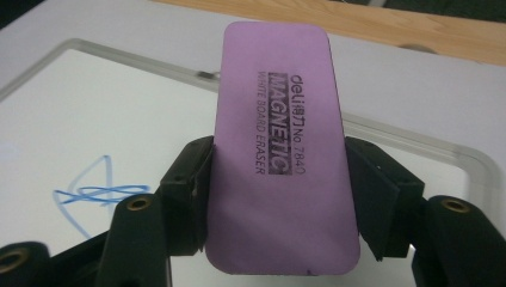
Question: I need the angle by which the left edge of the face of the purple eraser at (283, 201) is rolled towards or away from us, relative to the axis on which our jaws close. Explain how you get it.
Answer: Normal (right, down, forward): x=0.00, y=-0.18, z=-0.98
Line between the fingertips: x=1.00, y=0.01, z=0.01
Result: 0°

